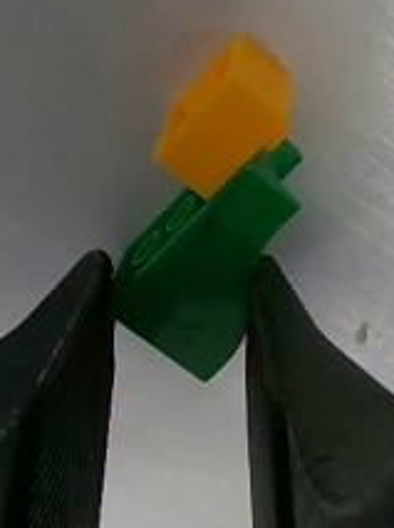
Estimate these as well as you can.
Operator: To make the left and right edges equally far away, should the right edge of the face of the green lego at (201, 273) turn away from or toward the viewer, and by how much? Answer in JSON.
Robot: {"turn": "away", "degrees": 2}
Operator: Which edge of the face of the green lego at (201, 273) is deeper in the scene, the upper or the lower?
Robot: Lower
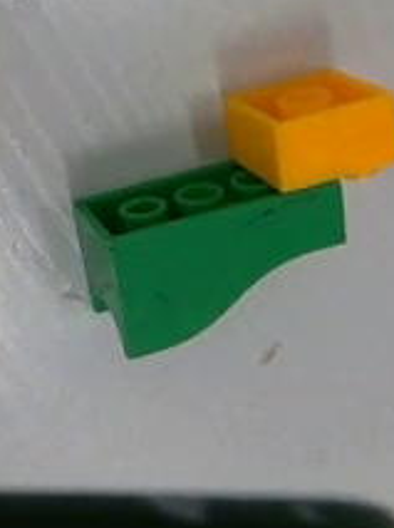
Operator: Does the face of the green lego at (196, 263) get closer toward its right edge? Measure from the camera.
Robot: No
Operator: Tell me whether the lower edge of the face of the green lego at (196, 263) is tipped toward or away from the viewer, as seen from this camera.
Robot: Away
